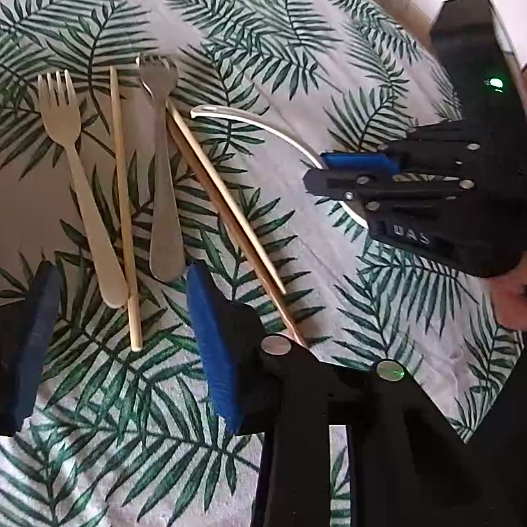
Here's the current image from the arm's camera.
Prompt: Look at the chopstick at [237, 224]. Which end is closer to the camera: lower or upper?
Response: The lower end.

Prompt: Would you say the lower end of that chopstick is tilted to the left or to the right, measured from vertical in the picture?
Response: To the right.

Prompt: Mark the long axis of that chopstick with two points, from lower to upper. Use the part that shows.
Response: [305, 347] and [163, 104]

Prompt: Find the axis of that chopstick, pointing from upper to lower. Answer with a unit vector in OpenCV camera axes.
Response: x=0.50, y=0.86, z=-0.11

